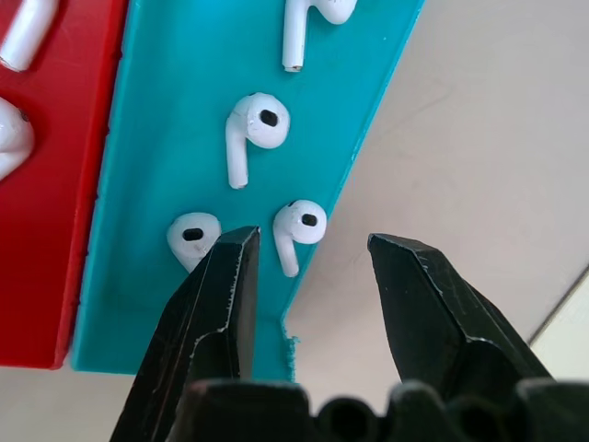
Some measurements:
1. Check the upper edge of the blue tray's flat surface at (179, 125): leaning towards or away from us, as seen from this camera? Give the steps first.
Normal (right, down, forward): [0.35, 0.44, -0.83]
Result: Towards us
